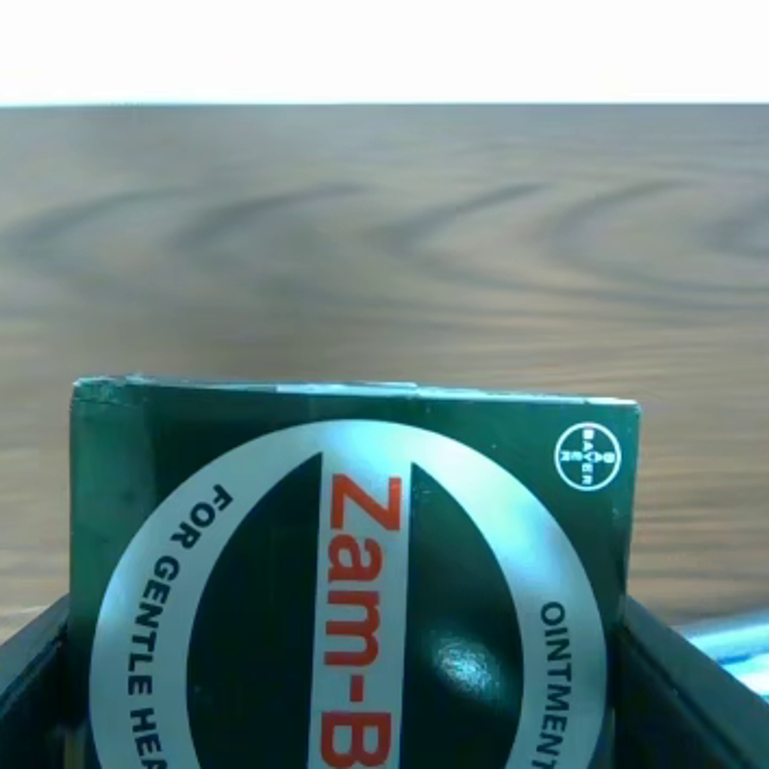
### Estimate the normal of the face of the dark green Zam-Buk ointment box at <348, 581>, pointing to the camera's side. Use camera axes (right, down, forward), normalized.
x=0.13, y=-0.03, z=-0.99

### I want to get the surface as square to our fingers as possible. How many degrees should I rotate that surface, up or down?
Turn it down by 29°

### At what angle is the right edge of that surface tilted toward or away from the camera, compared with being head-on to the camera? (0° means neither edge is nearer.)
Away from the camera by 5°

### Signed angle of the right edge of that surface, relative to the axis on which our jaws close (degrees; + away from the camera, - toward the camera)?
2

